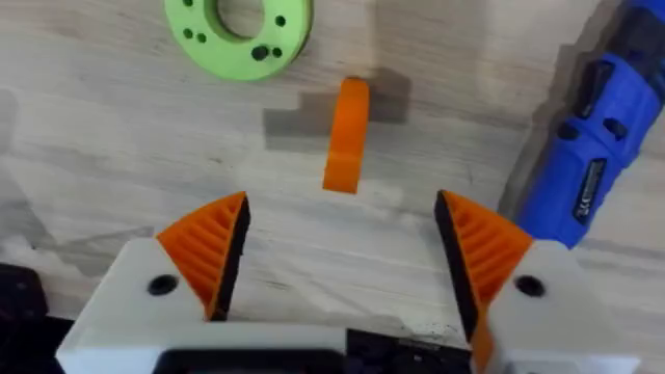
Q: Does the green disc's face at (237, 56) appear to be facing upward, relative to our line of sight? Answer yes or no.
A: no
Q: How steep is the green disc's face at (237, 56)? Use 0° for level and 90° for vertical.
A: 2 deg
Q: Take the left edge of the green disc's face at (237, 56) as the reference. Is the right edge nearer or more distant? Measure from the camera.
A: nearer
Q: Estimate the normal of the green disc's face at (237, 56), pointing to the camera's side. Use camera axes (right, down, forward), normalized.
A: x=-0.09, y=0.49, z=-0.87
